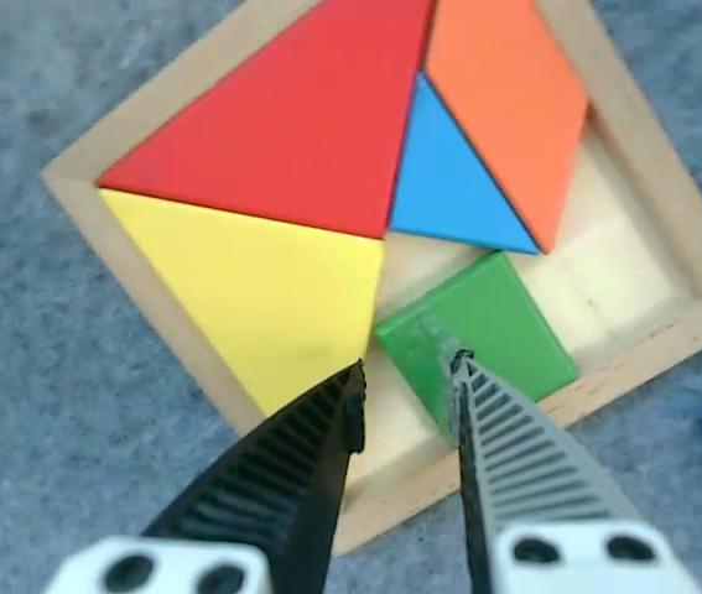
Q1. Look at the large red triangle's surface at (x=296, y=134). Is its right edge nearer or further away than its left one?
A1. nearer

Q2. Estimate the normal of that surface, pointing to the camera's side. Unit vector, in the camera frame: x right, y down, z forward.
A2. x=-0.17, y=0.19, z=-0.97

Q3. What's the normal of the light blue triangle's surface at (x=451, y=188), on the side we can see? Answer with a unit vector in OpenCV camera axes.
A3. x=-0.16, y=0.20, z=-0.97

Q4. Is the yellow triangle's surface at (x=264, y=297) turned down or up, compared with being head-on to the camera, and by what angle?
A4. down by 13 deg

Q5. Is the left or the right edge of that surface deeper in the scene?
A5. left

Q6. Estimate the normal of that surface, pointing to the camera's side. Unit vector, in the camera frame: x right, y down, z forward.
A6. x=-0.17, y=0.21, z=-0.96

